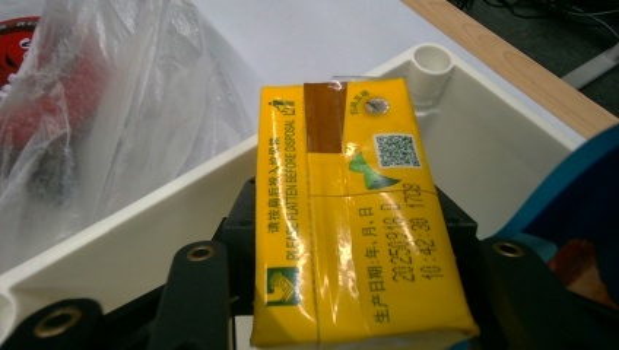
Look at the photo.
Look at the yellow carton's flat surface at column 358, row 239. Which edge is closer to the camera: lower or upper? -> Lower
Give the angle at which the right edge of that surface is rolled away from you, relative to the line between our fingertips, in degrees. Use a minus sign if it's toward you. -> -4
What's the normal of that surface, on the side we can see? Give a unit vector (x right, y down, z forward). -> x=-0.06, y=-0.50, z=-0.86
